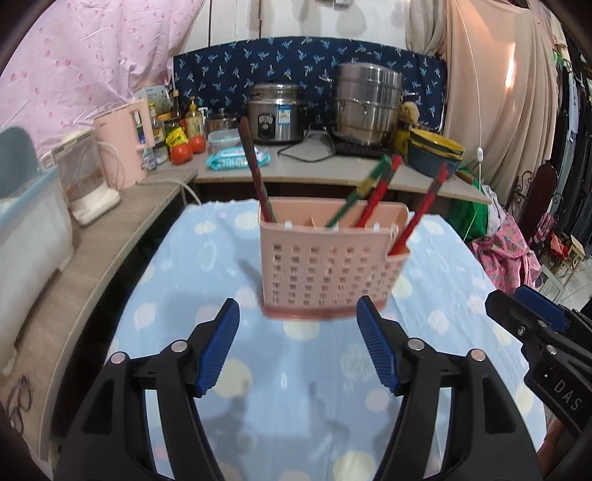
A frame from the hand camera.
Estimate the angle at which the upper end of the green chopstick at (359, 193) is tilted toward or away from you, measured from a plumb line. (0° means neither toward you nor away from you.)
Toward by 7 degrees
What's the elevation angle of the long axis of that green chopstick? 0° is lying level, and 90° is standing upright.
63 degrees
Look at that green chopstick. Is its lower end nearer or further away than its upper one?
Further away
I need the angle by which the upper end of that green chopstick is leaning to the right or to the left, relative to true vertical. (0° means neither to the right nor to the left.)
Right by 26 degrees
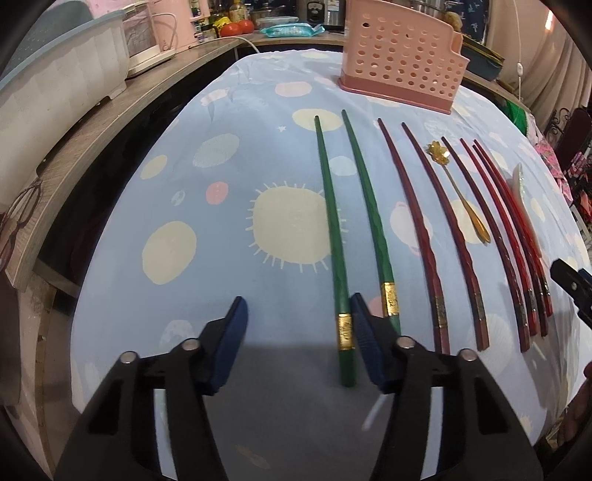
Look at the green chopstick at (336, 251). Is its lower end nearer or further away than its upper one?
Nearer
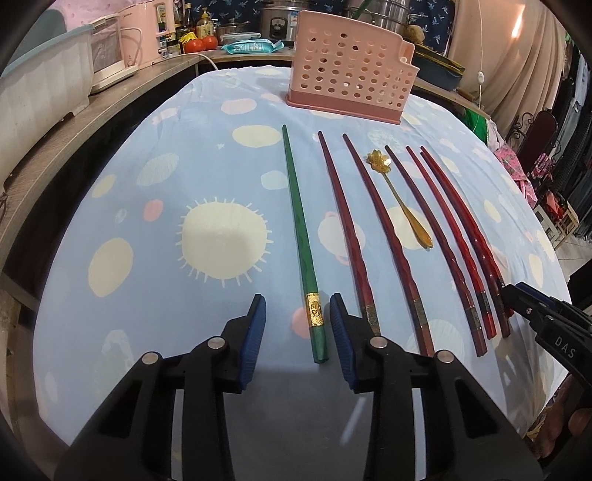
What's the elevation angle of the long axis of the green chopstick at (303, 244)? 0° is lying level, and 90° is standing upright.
0 degrees
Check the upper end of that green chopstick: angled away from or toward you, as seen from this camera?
Away
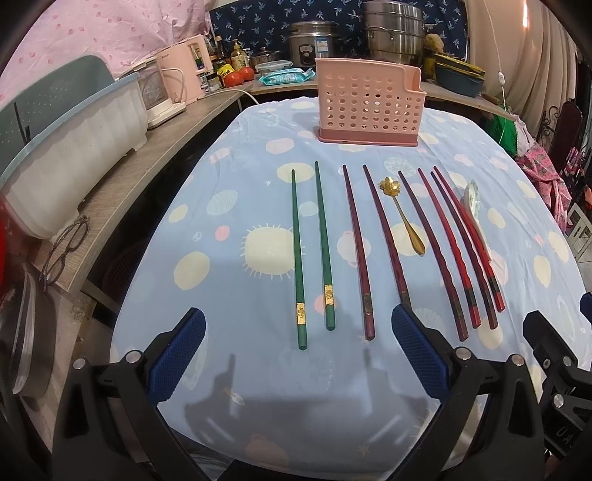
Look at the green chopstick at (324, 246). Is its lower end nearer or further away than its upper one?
Nearer
